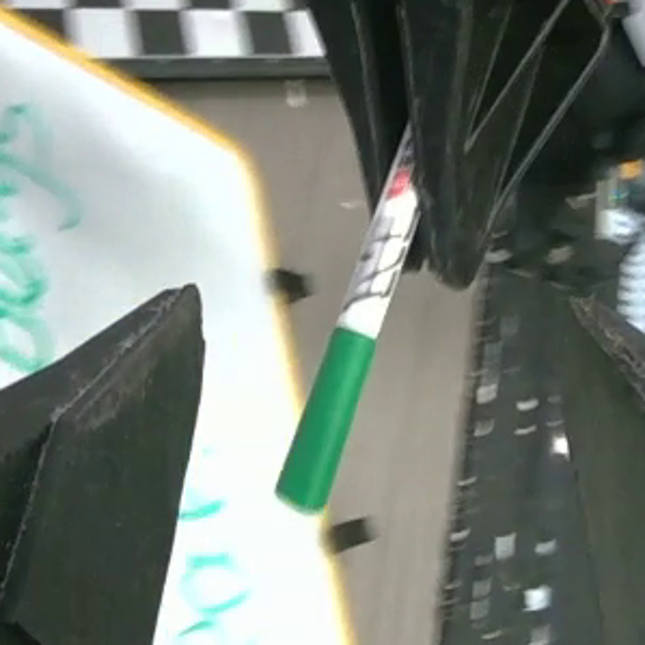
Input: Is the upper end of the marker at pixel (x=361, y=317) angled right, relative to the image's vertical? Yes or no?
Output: Yes
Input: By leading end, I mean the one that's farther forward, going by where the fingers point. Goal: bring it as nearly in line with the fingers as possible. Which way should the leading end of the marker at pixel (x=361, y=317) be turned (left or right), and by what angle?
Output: Turn it left by 20°
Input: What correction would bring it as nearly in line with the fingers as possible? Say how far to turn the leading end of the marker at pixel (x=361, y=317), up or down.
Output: Turn it down by 26°
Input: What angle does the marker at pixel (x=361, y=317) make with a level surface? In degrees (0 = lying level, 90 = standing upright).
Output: 19°
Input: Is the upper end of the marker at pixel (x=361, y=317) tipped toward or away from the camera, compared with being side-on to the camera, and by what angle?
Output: Away by 6°
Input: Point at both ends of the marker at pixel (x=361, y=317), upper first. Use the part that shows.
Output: (x=422, y=134) and (x=297, y=509)
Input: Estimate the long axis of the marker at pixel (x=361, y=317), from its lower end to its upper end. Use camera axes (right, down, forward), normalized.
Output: x=0.32, y=-0.94, z=0.08
